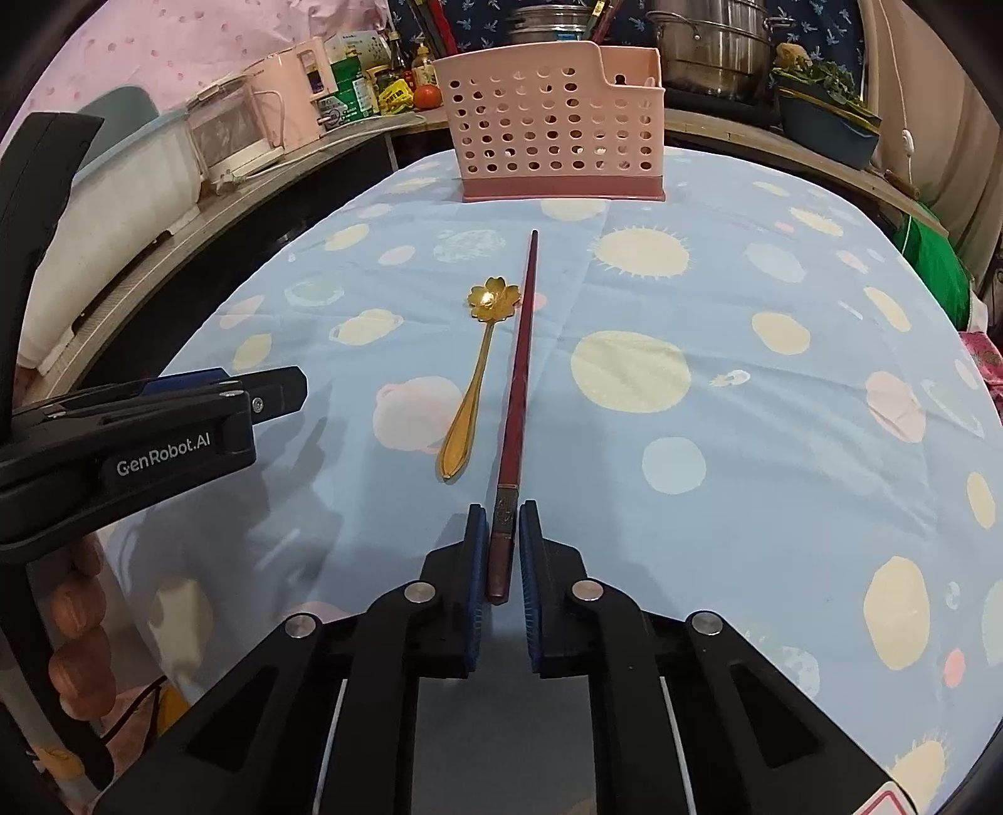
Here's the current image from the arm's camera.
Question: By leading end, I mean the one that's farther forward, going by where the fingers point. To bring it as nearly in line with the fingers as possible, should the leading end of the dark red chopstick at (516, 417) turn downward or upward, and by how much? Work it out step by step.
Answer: Ends: upper (534, 230); lower (495, 604)
Axis, lower to upper (right, down, forward): (0.10, -0.76, 0.64)
Fingers: (0.00, -0.22, 0.98)
Result: turn it down by 37°

